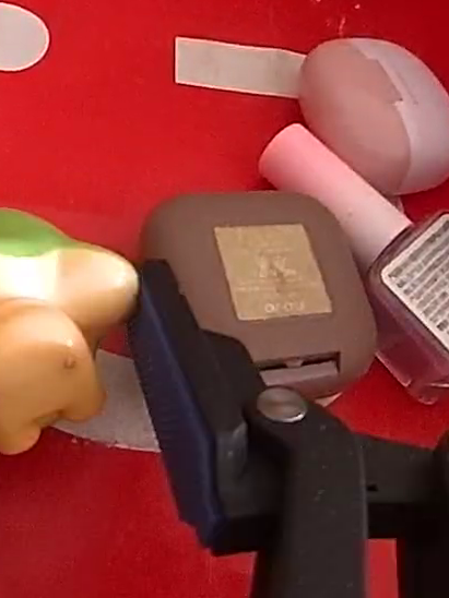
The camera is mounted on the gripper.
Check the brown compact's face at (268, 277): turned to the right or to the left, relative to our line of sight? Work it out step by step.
Normal (right, down, forward): x=0.27, y=-0.48, z=-0.84
Result: To the right
